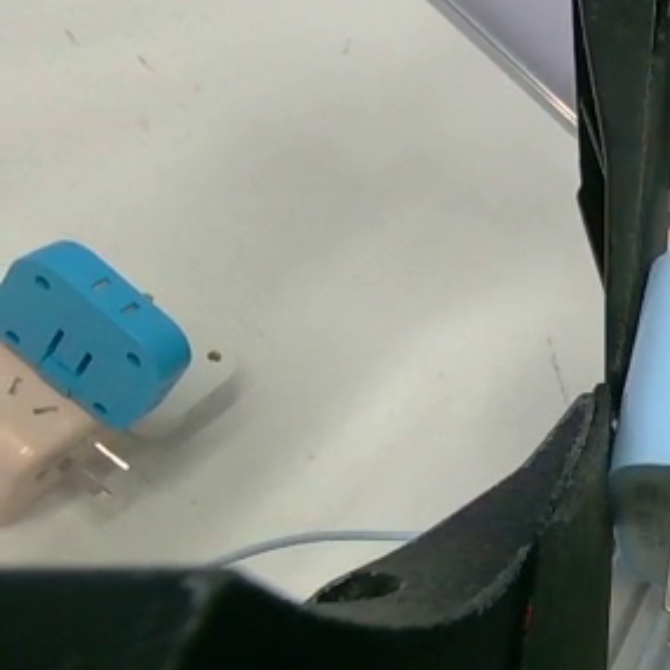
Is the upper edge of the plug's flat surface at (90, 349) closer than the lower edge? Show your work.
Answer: Normal (right, down, forward): (-0.55, 0.49, -0.68)
Result: yes
